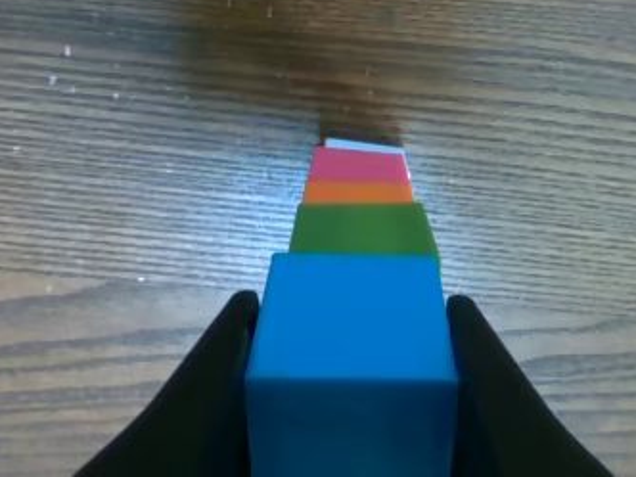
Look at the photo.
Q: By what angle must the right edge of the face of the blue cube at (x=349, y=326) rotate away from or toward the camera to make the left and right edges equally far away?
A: turn it 2 degrees toward the camera
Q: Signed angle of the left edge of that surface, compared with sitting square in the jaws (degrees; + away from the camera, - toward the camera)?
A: 0
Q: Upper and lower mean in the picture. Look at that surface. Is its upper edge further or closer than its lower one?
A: further
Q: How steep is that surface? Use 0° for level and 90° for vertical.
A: 75 degrees
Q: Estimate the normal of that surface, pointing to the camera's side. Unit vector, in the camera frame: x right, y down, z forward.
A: x=0.00, y=-0.80, z=-0.60
